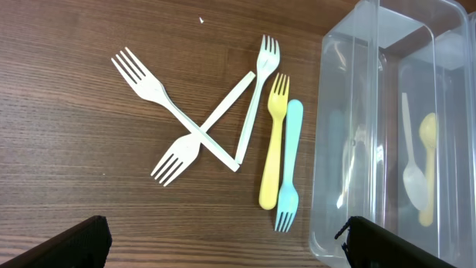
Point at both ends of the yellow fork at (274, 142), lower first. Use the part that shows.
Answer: (267, 209) and (281, 73)
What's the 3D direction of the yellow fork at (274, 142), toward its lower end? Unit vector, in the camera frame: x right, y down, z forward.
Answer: x=-0.13, y=0.96, z=-0.24
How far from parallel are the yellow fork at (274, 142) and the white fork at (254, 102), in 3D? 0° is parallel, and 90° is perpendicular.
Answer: 10°.
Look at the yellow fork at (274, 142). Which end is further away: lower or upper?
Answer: The upper end.
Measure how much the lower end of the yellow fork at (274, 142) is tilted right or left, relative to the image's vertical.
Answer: 6° left.
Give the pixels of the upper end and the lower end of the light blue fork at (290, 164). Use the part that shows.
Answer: (295, 99) and (284, 232)
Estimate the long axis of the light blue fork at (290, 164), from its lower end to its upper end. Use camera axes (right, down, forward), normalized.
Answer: x=0.13, y=-0.96, z=0.26
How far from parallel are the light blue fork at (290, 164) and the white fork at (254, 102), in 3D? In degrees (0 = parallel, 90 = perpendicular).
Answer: 10°.
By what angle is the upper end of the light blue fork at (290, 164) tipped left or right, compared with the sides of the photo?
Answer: 5° right.
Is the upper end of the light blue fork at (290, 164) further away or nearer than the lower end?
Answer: Further away.
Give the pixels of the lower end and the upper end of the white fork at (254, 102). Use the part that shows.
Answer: (237, 163) and (274, 37)
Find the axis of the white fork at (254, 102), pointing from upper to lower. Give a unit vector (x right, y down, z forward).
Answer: x=-0.28, y=0.94, z=-0.18
